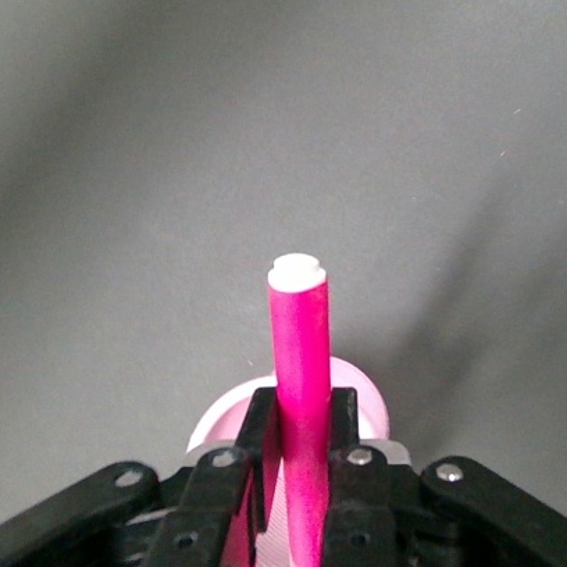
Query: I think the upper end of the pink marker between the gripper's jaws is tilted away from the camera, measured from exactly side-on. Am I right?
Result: Nope
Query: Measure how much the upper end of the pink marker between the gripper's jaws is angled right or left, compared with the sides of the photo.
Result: 2 degrees left
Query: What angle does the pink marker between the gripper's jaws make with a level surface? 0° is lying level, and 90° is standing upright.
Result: 20 degrees
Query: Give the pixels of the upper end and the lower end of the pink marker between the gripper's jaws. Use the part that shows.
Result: [297, 253] and [308, 566]
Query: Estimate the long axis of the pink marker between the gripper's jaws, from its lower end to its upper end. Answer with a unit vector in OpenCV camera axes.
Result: (-0.04, -0.94, -0.33)
